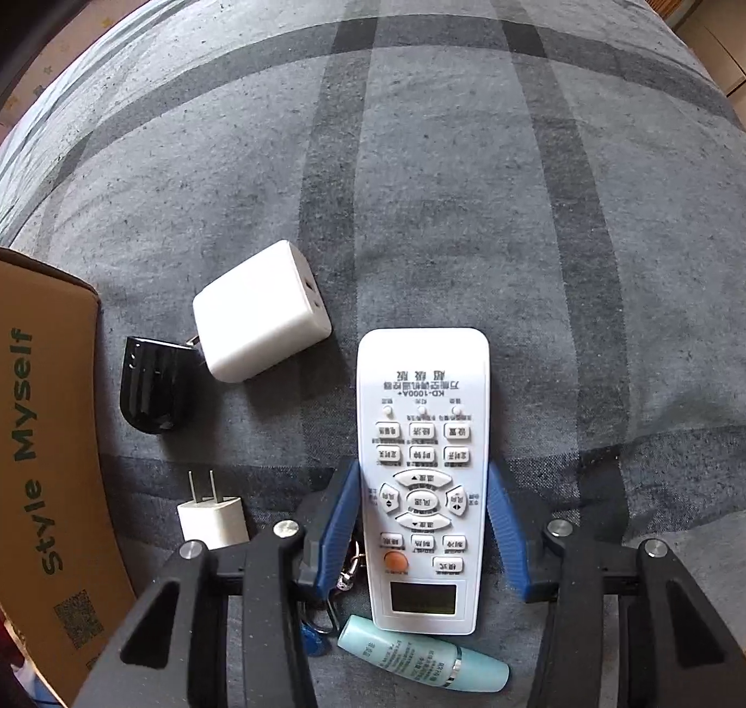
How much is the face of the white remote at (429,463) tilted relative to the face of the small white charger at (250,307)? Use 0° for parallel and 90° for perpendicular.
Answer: 4°
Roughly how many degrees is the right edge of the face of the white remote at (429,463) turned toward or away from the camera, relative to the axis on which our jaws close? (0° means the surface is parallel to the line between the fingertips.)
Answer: 4° toward
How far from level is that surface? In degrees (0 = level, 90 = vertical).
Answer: 4°
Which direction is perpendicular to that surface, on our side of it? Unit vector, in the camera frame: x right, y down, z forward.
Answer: x=-0.23, y=-0.06, z=-0.97
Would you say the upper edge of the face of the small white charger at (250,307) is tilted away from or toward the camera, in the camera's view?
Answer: Away
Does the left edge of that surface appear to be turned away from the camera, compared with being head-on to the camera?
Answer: Yes
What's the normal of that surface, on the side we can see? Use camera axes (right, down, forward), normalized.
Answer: x=-0.18, y=-0.11, z=-0.98
